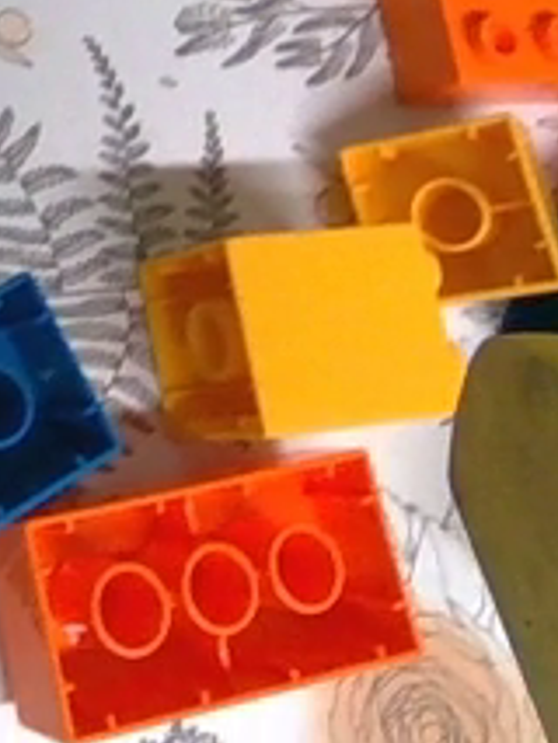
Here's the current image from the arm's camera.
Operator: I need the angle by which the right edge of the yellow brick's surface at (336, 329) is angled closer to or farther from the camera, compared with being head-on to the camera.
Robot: 33 degrees farther.
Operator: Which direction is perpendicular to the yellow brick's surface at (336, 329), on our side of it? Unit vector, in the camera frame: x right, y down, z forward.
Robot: (0.51, -0.12, -0.85)
